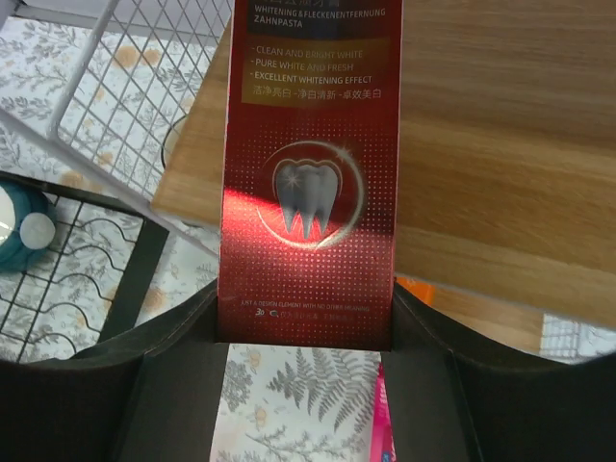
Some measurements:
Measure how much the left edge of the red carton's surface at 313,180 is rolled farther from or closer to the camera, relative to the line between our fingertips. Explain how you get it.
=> Normal (right, down, forward): [-0.02, -0.02, -1.00]
Line between the fingertips: [1.00, 0.00, -0.01]
Result: farther by 1°
